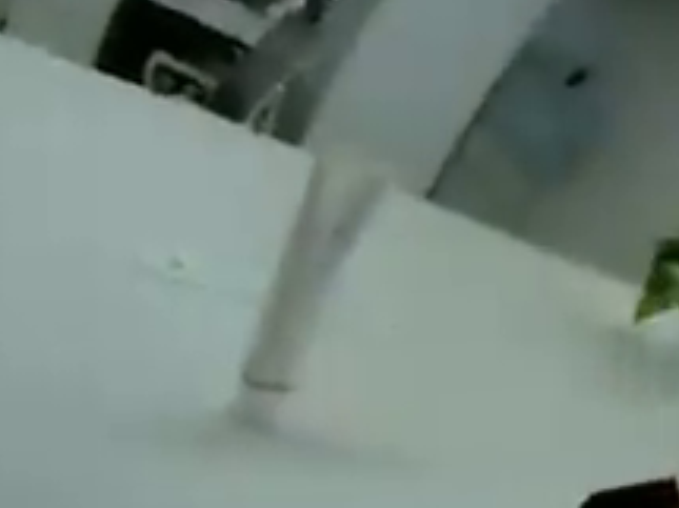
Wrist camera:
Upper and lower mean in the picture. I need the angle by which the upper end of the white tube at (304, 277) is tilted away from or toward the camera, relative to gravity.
Away from the camera by 1 degree.
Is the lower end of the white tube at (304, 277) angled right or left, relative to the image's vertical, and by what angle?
Left by 22 degrees.
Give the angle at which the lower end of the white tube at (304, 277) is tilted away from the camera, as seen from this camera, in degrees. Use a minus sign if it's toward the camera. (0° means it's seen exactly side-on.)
21
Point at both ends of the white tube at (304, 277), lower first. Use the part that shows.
(260, 398) and (358, 160)
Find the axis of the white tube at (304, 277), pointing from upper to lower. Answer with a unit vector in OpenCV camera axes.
x=-0.41, y=0.86, z=0.30
